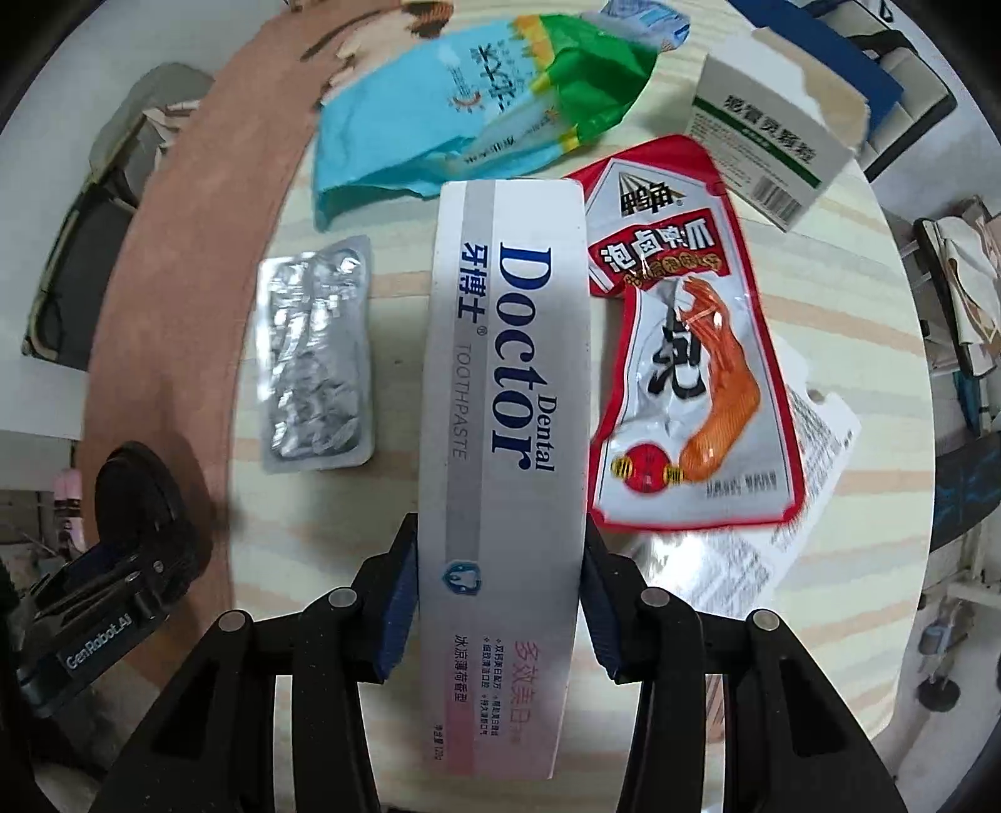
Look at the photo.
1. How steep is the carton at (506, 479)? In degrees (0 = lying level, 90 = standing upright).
3°.
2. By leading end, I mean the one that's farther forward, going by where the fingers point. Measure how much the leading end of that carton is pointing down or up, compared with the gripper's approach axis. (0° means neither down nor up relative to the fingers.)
Up by 73°.
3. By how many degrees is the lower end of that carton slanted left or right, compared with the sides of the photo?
Left by 4°.
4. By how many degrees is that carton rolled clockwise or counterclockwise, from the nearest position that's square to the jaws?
Clockwise by 4°.
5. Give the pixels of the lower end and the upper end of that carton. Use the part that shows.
(484, 777) and (522, 177)
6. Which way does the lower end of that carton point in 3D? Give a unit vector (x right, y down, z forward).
(-0.06, 0.99, -0.09)
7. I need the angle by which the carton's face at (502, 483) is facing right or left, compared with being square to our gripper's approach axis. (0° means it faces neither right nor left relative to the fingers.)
Right by 3°.
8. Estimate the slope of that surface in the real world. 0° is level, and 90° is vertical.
11°.
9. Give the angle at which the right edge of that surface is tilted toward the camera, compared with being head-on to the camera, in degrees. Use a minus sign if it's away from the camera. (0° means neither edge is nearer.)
-4
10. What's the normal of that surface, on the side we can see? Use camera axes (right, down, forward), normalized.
(0.07, -0.08, -0.99)
